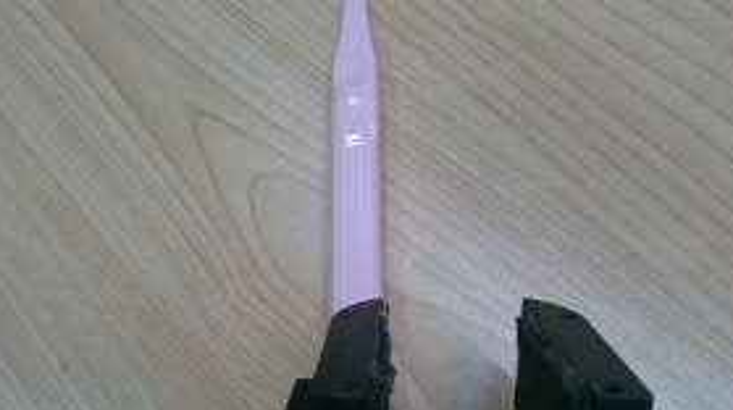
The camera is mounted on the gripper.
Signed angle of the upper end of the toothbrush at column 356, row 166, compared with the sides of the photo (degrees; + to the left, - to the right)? 2
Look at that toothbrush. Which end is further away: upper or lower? Upper
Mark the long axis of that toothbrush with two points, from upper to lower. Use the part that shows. column 351, row 0 and column 360, row 313
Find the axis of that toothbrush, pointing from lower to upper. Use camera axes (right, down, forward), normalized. x=-0.02, y=-0.89, z=0.46
